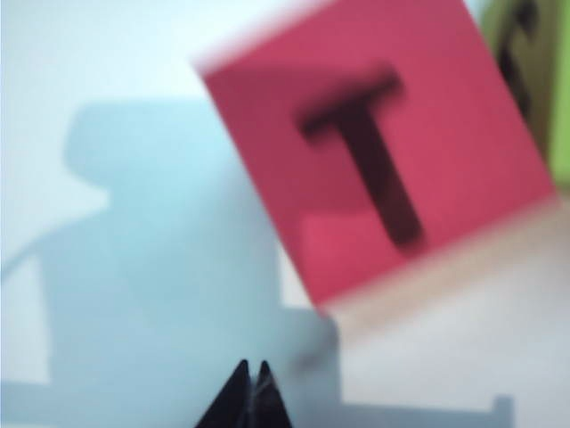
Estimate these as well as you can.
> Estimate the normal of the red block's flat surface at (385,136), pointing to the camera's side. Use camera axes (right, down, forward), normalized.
(-0.13, 0.08, -0.99)
